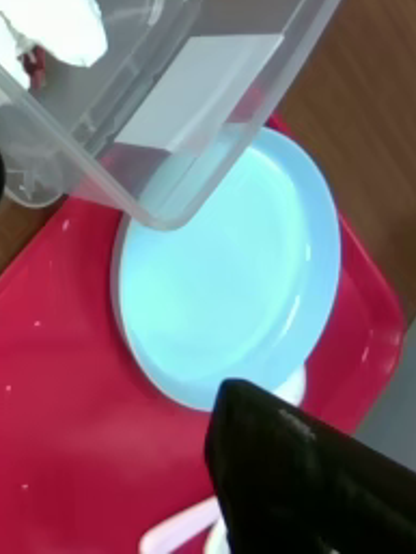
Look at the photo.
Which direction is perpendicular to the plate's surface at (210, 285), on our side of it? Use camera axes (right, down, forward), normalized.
[0.70, 0.19, -0.69]

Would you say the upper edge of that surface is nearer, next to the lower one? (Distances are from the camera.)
Yes

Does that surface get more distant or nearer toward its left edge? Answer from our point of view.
Nearer

